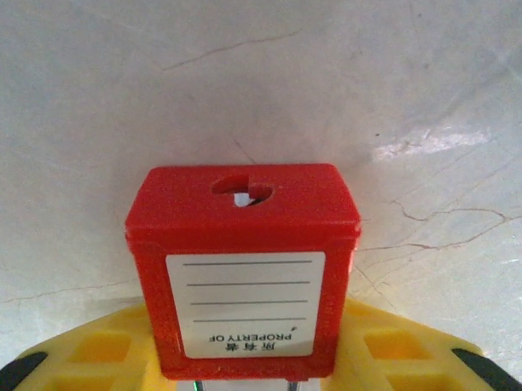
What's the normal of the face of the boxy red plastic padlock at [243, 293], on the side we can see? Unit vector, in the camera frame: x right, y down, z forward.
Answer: x=0.06, y=0.52, z=-0.85
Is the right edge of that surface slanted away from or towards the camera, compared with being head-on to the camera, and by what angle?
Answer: away from the camera by 1°
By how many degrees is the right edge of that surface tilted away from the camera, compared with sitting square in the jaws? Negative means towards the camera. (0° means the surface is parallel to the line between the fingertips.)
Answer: 1
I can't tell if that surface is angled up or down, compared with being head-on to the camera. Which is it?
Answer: down
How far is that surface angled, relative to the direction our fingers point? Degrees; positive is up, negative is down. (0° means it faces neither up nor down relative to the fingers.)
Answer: -4
